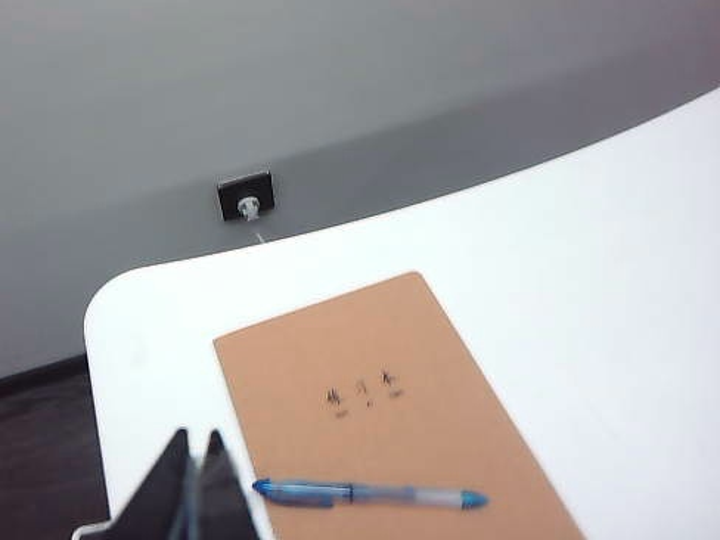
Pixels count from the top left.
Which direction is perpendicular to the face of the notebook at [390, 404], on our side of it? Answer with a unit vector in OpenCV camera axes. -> [0.01, -0.58, -0.81]
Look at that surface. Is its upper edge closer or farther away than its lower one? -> Farther away.
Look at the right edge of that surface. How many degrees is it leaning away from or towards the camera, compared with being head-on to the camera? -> 3 degrees away.
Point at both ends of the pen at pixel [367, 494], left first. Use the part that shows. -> [252, 491] and [487, 498]
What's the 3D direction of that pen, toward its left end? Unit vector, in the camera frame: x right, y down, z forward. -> [-1.00, 0.01, -0.07]
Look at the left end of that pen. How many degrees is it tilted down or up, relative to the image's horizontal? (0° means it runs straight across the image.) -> 2 degrees up.
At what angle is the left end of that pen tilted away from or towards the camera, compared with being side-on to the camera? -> 4 degrees towards.
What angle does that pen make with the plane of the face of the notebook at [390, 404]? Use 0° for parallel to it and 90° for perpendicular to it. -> 3 degrees.
